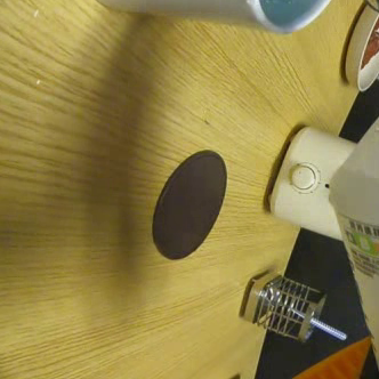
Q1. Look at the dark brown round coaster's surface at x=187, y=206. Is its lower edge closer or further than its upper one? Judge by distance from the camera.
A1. Further.

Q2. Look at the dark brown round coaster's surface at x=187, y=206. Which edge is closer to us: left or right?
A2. Left.

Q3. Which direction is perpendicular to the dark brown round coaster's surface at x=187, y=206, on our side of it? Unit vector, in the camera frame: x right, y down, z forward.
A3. [0.79, 0.33, -0.52]

